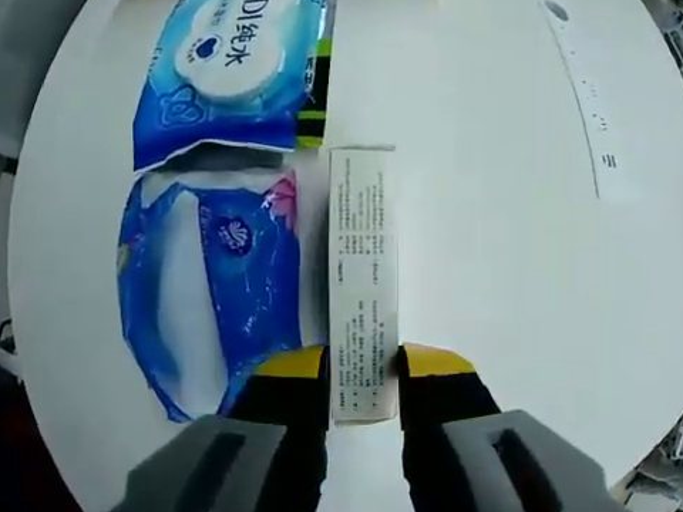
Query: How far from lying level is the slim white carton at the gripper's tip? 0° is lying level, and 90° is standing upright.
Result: 8 degrees
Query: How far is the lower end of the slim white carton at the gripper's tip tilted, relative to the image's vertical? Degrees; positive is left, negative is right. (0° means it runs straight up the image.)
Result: -1
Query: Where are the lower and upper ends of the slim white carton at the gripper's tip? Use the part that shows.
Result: column 367, row 424 and column 363, row 146
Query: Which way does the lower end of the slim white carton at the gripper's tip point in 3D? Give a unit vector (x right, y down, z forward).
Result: (0.00, 0.99, -0.16)
